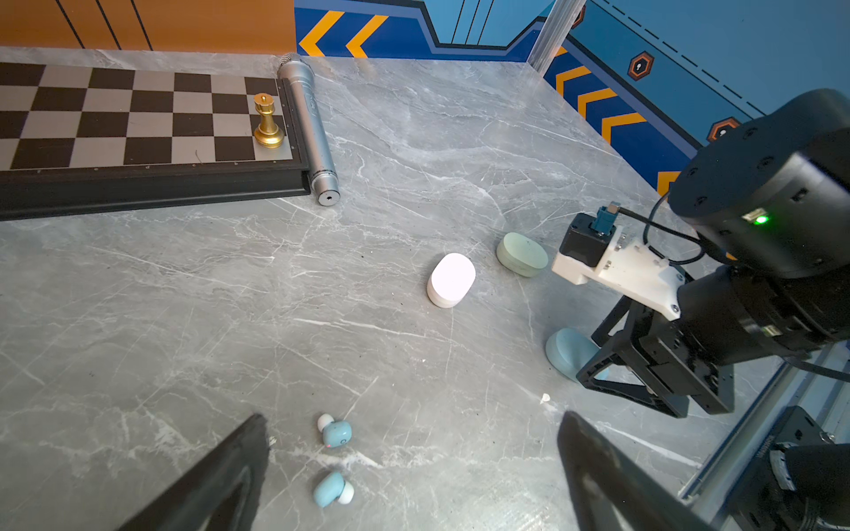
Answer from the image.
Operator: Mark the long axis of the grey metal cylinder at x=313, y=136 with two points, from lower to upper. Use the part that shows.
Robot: x=329, y=205 and x=295, y=52
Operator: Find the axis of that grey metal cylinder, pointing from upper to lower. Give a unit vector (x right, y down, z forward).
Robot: x=0.31, y=0.88, z=-0.37
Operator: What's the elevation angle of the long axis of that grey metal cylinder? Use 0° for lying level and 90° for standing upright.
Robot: 4°
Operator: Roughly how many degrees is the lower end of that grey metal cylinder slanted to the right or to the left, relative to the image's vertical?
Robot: right by 12°
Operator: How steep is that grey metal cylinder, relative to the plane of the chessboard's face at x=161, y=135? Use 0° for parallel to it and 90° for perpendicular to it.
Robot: 4°
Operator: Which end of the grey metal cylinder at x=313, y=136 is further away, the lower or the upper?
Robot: upper
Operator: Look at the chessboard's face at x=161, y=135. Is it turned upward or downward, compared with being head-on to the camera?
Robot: up
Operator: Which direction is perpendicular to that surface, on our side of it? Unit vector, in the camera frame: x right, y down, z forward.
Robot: x=0.28, y=-0.52, z=-0.81
